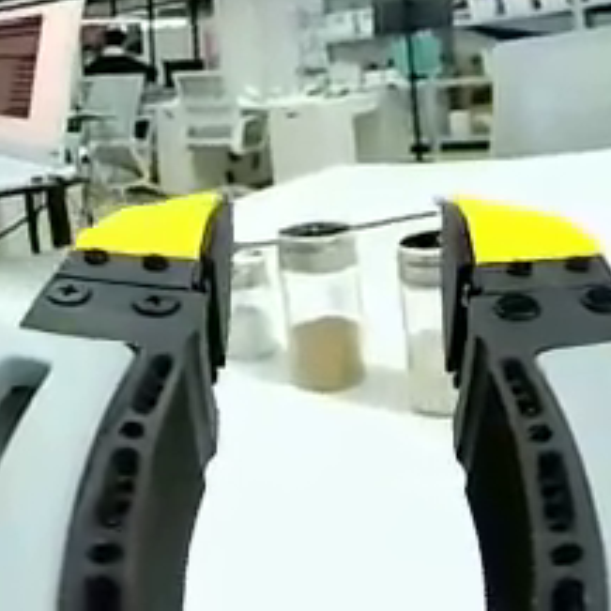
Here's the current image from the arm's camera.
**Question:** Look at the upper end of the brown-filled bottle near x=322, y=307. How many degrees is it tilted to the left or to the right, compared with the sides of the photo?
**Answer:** Left by 4 deg

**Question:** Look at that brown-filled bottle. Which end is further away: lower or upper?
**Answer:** Lower

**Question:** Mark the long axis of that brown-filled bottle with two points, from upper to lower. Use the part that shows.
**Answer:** x=316, y=222 and x=329, y=391

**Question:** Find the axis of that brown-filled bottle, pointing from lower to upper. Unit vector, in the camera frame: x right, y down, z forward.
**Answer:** (-0.06, -0.91, -0.42)

